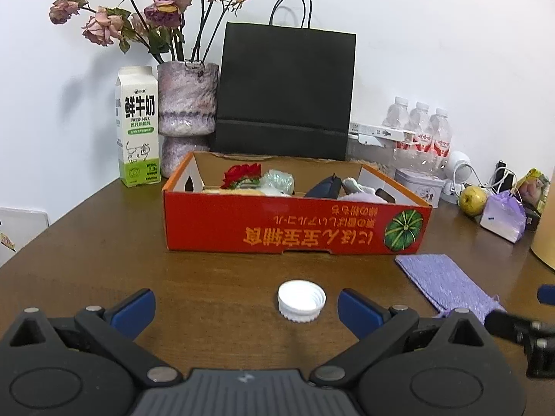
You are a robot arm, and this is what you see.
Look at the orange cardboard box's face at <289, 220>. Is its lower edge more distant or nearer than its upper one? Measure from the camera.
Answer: more distant
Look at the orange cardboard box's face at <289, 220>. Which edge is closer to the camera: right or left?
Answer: left
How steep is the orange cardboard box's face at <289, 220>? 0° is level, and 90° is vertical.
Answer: 87°
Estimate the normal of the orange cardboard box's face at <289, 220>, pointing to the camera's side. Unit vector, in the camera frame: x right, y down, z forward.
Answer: (0.14, 0.41, -0.90)
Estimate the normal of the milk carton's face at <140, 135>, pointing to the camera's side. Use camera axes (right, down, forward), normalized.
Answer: (0.64, 0.32, -0.69)
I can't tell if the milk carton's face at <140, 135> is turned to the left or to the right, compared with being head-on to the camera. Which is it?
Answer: right
